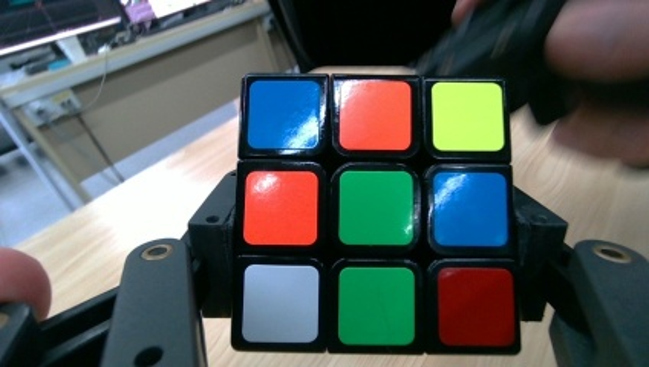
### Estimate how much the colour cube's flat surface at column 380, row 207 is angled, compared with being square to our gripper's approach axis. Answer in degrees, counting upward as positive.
20

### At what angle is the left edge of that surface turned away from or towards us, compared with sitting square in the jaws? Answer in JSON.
{"direction": "away", "degrees": 3}

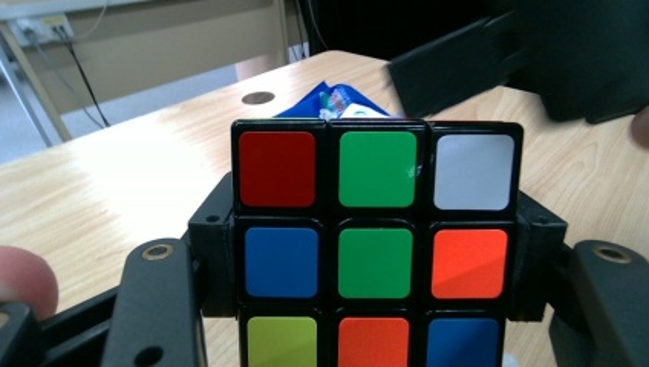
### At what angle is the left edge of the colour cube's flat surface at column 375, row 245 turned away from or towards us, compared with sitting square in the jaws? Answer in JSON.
{"direction": "away", "degrees": 2}

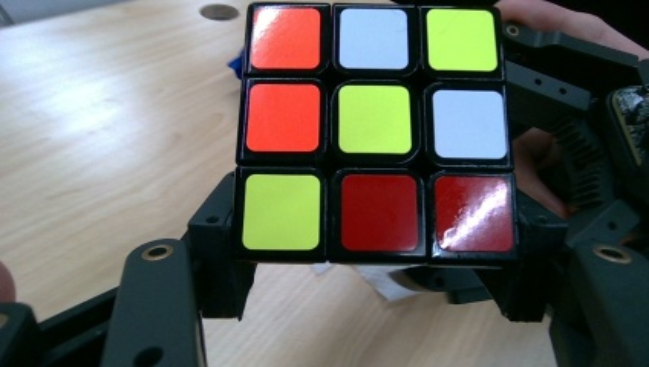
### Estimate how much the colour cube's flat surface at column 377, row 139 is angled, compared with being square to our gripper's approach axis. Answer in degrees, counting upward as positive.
27

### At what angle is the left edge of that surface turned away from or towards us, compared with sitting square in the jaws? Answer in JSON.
{"direction": "away", "degrees": 3}

